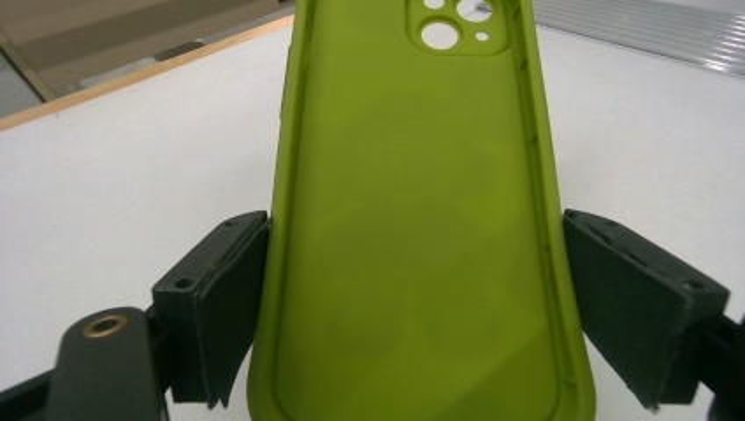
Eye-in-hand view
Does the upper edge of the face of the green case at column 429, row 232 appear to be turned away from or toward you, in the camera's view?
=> away
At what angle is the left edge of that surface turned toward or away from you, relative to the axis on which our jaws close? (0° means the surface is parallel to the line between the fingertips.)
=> 1° away
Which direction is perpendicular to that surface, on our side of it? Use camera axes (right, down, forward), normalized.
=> (-0.02, -0.34, -0.94)
